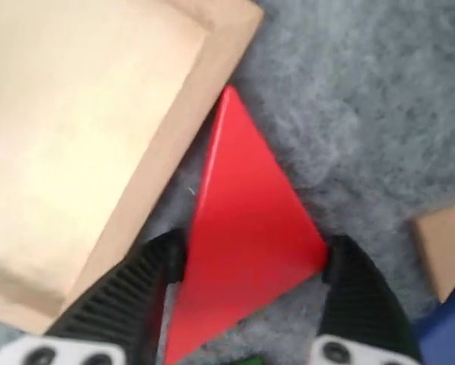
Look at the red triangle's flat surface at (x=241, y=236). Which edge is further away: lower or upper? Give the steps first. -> Normal (right, down, forward): [0.06, 0.36, -0.93]
Result: Lower
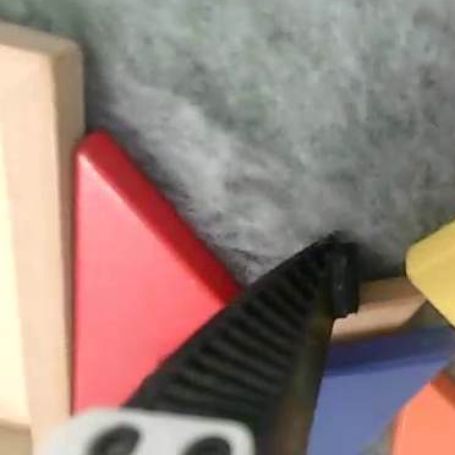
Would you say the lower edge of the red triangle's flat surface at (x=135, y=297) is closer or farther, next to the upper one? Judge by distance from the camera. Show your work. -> Normal (right, down, forward): [-0.31, 0.54, -0.78]
Result: Farther
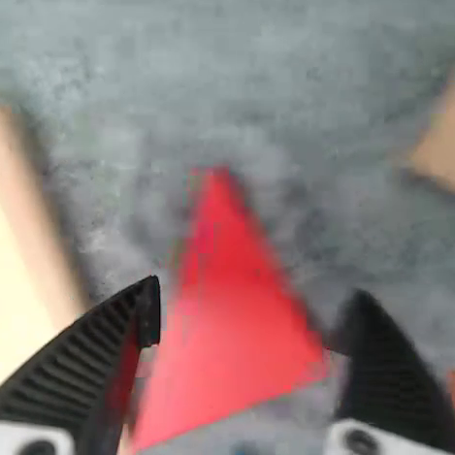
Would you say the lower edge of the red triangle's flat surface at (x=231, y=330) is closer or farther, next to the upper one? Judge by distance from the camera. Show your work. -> Normal (right, down, forward): [-0.06, 0.21, -0.98]
Result: Farther
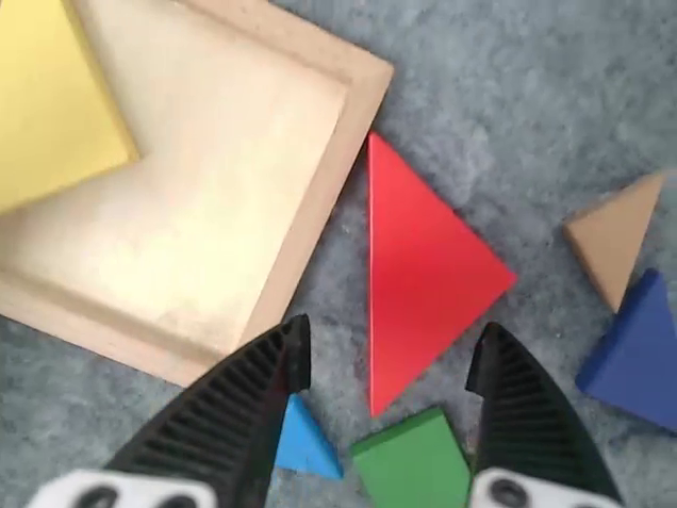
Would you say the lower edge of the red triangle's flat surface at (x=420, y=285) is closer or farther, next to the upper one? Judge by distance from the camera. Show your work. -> Normal (right, down, forward): [0.00, 0.14, -0.99]
Result: Farther
